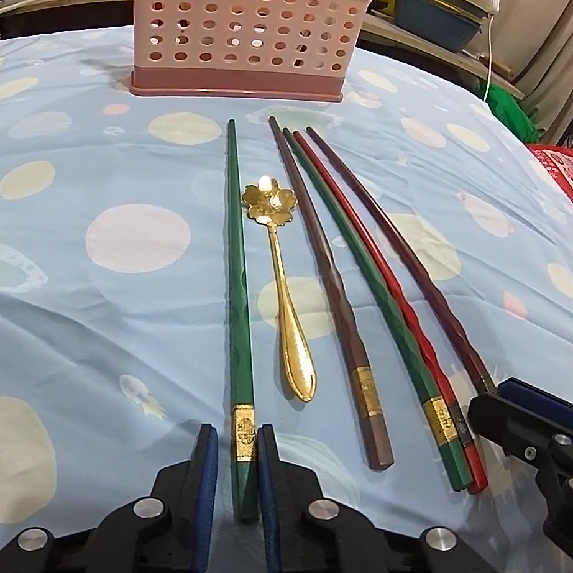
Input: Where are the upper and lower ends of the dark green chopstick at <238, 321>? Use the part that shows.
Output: <229, 119> and <246, 523>
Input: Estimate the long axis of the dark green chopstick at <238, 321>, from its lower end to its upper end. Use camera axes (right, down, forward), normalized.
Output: [-0.11, -0.78, 0.62]
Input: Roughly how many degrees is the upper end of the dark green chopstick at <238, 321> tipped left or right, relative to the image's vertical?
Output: 2° left
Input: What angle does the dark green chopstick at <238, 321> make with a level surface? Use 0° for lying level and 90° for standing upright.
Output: 1°
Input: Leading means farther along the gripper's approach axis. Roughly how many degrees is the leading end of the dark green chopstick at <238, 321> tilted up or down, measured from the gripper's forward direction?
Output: 43° up
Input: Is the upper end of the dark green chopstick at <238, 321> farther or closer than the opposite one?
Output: farther
